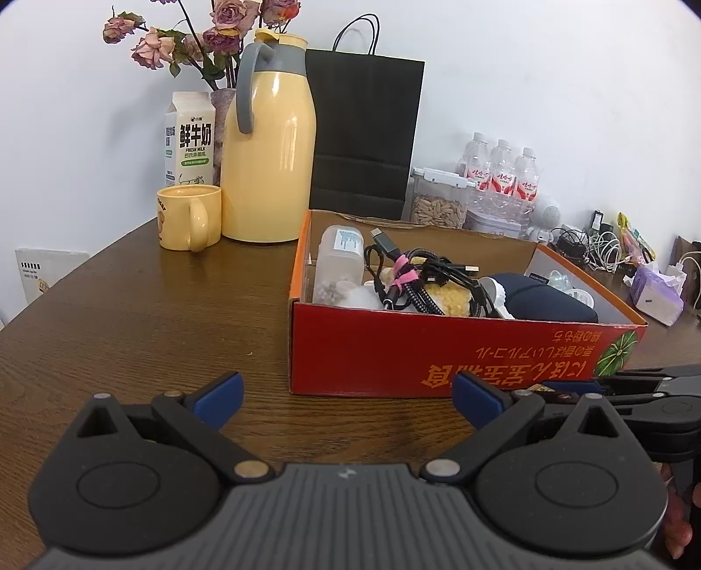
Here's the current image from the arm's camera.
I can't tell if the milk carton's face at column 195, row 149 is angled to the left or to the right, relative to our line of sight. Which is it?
Right.
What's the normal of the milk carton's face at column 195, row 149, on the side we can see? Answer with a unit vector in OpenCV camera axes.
(0.71, 0.36, -0.61)
